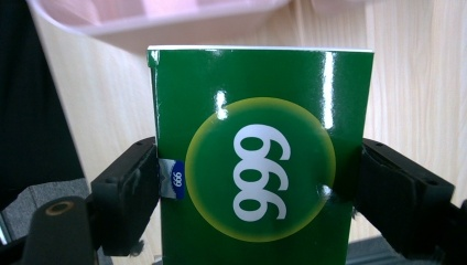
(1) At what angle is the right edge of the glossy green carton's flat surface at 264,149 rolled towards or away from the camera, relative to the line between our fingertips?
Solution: Towards the camera by 2 degrees.
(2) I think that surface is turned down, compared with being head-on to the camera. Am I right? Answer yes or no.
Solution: Yes.
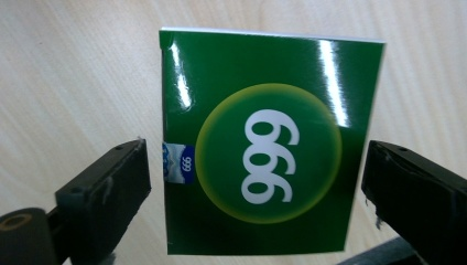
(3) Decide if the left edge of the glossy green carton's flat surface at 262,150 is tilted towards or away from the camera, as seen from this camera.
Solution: Towards the camera.
